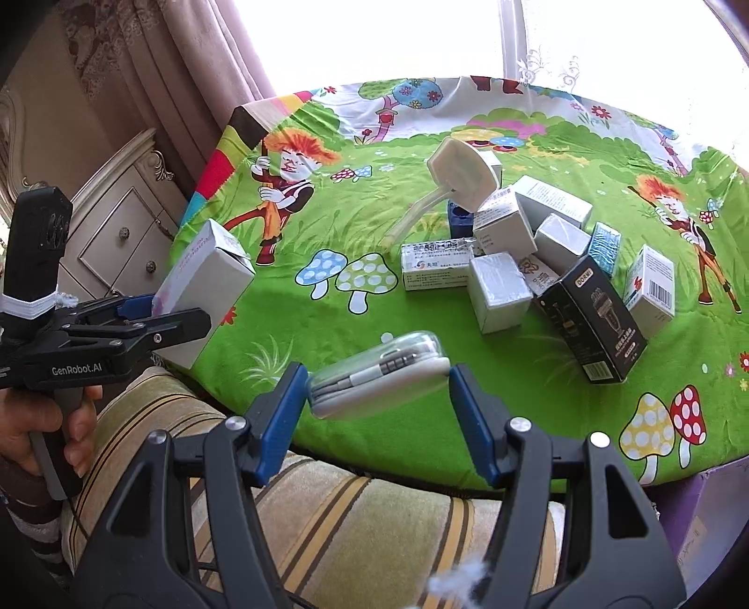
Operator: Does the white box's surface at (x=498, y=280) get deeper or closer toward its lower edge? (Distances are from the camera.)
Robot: Closer
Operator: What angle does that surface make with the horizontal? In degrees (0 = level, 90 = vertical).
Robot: 1°
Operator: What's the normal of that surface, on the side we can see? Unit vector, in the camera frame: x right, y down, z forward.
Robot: (-0.22, -0.53, -0.82)
